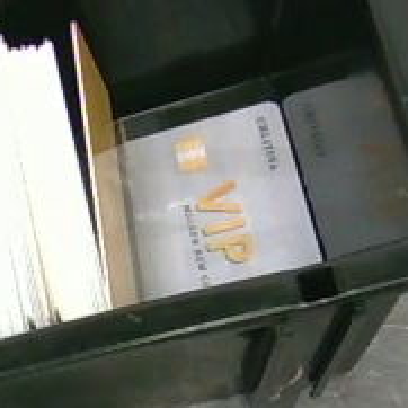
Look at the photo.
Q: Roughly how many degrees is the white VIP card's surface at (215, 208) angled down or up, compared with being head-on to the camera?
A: Up by 29°
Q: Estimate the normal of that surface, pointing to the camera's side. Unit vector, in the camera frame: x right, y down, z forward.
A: x=0.03, y=-0.49, z=-0.87
